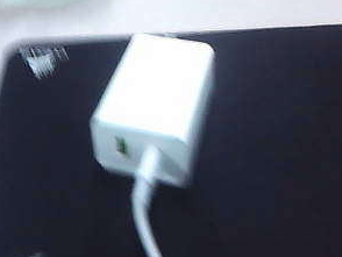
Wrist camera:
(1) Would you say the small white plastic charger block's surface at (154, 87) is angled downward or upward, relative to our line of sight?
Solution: up
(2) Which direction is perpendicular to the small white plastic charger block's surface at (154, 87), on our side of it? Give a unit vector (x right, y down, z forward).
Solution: [-0.01, -0.67, -0.74]
